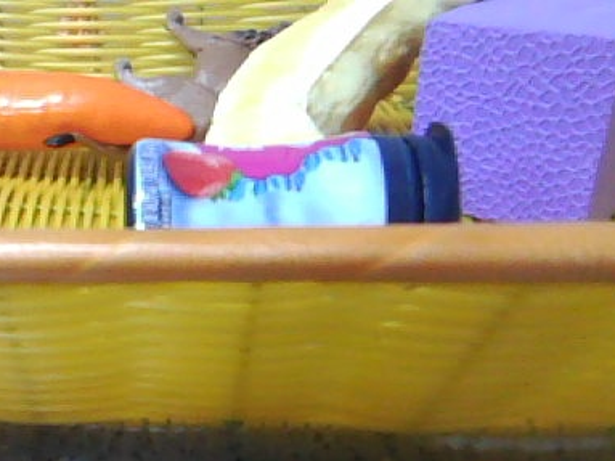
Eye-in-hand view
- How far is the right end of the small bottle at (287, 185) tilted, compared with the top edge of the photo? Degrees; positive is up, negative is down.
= 1
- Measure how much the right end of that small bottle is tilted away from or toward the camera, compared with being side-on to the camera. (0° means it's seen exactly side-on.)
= 8 degrees away from the camera
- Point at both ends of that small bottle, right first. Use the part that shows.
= (462, 181) and (126, 188)
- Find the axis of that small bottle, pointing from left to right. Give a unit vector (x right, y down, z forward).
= (0.99, 0.00, 0.17)
